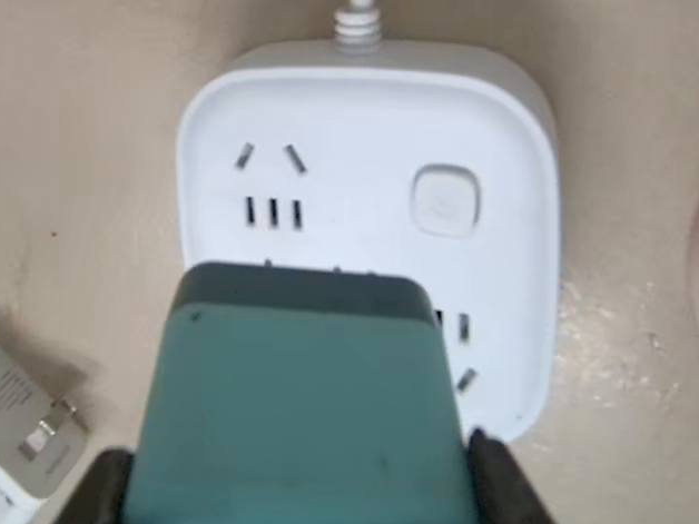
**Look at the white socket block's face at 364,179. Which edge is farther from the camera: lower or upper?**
Lower

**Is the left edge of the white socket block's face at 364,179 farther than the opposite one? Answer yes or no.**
Yes

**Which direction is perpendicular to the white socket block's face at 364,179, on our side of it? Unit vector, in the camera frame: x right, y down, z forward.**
(-0.23, 0.47, -0.85)

